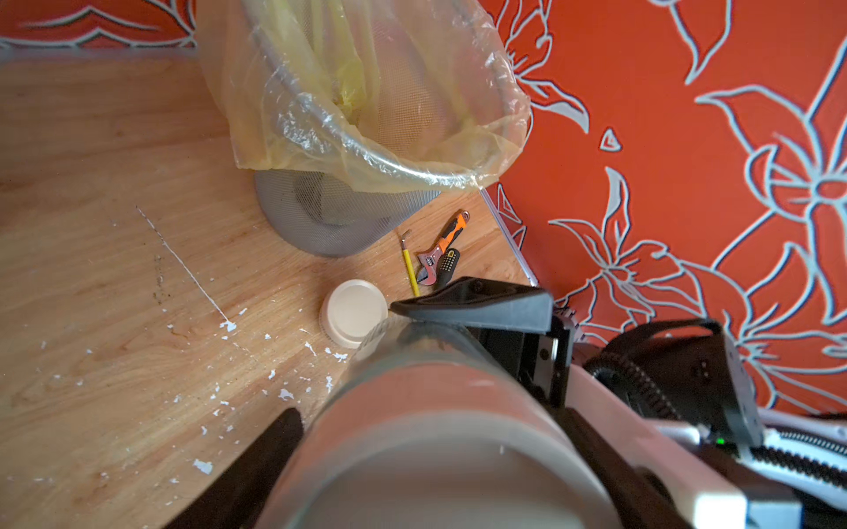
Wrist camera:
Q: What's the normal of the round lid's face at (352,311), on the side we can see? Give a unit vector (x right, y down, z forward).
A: (0.49, -0.33, -0.81)
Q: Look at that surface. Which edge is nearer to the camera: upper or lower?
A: lower
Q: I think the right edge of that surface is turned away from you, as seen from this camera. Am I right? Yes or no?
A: yes
